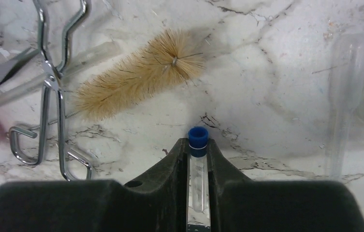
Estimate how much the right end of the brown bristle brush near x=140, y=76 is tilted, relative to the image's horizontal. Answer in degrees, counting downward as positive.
-30

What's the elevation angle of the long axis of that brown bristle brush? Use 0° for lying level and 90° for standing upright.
0°

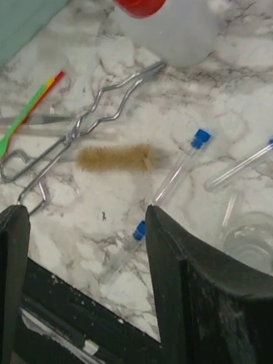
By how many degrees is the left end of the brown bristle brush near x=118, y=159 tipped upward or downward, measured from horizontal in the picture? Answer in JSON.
{"direction": "down", "degrees": 1}

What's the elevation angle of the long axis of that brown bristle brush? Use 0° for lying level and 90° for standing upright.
2°

